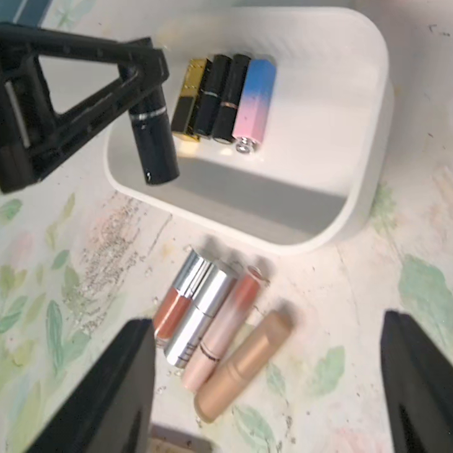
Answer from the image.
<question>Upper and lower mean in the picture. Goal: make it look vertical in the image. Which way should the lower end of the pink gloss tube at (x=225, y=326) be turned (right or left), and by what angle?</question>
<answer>Turn it right by 31 degrees.</answer>
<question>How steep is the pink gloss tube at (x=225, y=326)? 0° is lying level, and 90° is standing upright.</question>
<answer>2 degrees.</answer>
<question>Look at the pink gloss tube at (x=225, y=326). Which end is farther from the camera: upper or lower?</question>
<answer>Lower.</answer>
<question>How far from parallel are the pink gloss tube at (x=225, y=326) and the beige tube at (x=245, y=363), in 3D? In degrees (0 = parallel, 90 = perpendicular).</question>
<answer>12 degrees.</answer>
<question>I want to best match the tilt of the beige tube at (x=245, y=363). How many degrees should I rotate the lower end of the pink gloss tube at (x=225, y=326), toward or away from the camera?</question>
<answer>Turn it away from the camera by 6 degrees.</answer>
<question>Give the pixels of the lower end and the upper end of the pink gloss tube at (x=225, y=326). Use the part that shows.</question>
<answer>(x=187, y=389) and (x=258, y=271)</answer>
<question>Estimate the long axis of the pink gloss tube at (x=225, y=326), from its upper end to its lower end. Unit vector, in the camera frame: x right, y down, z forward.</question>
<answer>x=-0.56, y=0.81, z=0.18</answer>
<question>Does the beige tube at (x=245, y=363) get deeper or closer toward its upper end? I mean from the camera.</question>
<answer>Closer.</answer>
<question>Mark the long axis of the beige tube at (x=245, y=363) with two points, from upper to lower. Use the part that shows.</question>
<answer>(x=286, y=315) and (x=199, y=416)</answer>
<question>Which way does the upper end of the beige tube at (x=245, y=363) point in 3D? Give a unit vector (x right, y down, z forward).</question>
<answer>x=0.65, y=-0.69, z=-0.31</answer>
